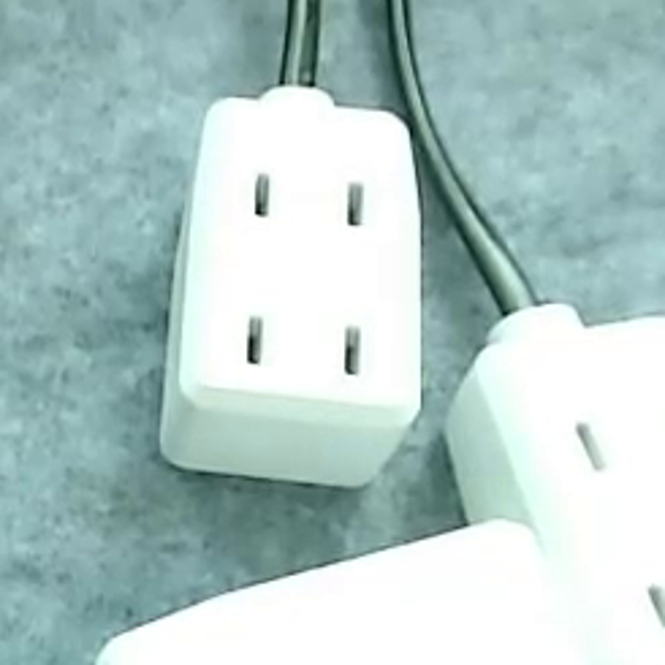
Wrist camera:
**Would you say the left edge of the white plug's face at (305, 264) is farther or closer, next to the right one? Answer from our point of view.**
Closer.

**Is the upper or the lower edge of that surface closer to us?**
Lower.

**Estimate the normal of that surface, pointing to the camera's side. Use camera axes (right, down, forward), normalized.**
[0.23, -0.52, -0.82]

